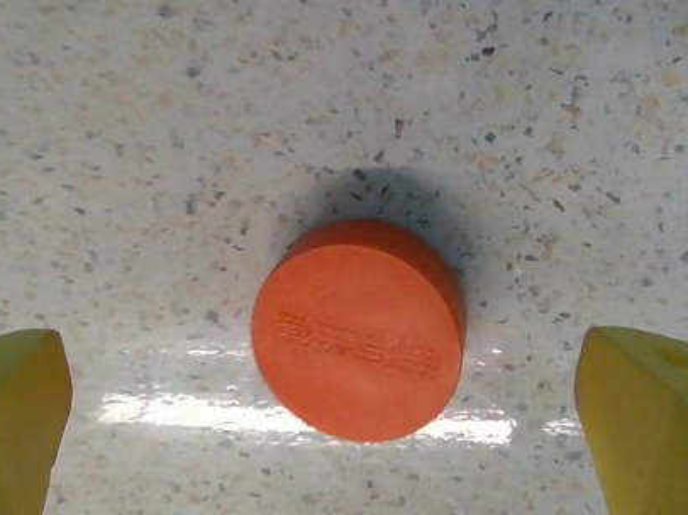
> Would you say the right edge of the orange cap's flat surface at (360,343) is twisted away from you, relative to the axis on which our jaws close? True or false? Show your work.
Normal (right, down, forward): [-0.23, 0.34, -0.91]
Line between the fingertips: [1.00, -0.01, 0.04]
Result: false
